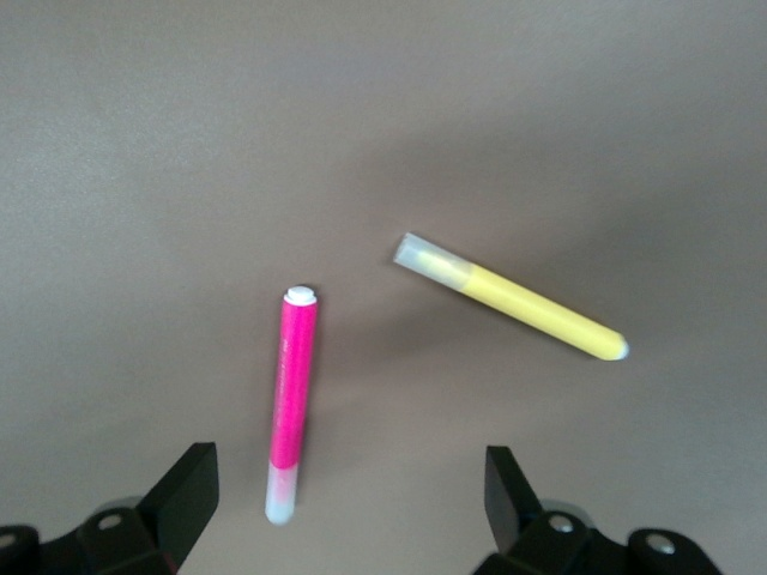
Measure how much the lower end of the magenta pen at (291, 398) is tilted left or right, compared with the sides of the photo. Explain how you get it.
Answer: Ends: lower (278, 524); upper (302, 286)
Result: 6 degrees left
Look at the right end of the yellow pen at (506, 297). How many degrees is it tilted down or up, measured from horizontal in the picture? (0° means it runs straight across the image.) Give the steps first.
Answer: Ends: right (626, 355); left (399, 245)
Result: 26 degrees down
